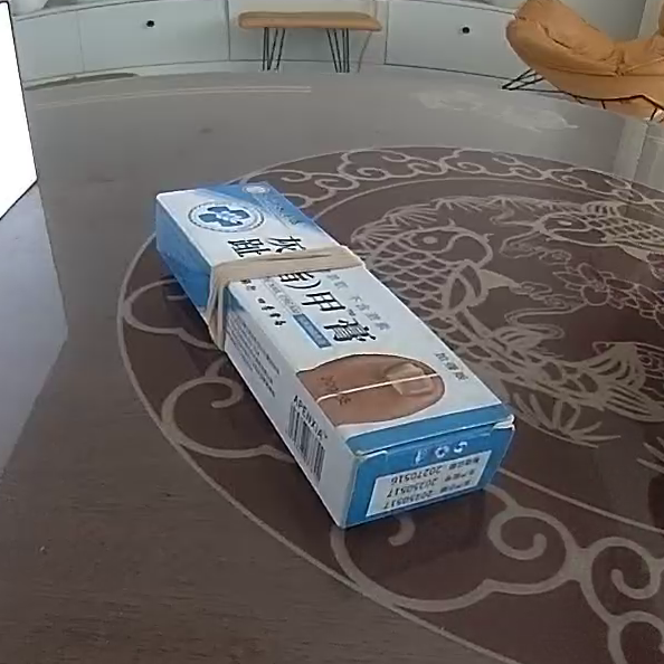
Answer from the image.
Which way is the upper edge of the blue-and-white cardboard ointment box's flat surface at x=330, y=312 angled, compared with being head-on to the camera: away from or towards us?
Away.
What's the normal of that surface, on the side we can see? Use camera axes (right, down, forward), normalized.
(0.08, -0.83, -0.56)
